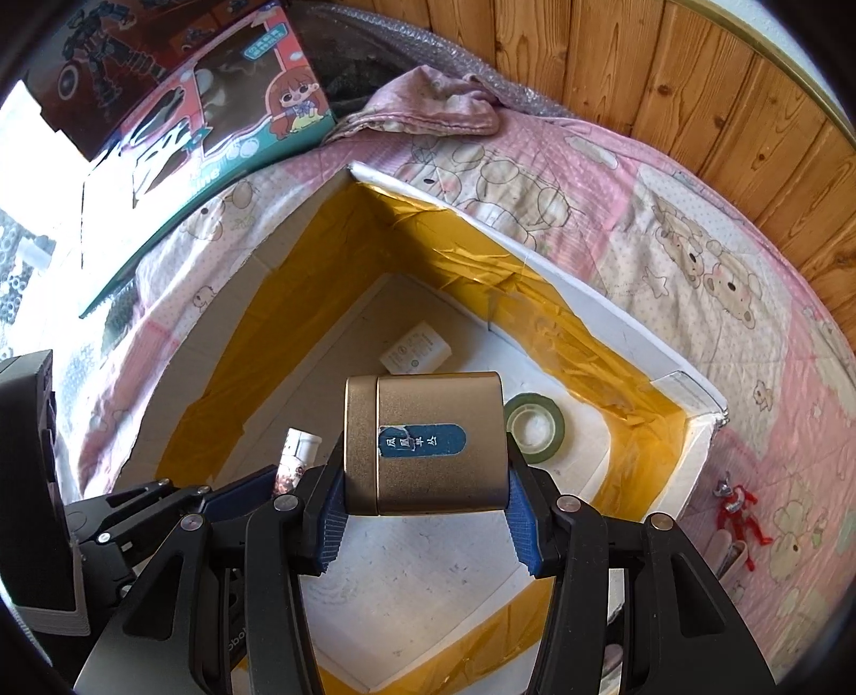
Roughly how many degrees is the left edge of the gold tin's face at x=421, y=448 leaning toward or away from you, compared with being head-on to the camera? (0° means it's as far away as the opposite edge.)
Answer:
away from me by 3°
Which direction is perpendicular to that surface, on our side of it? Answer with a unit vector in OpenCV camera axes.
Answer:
(-0.03, -0.36, -0.93)
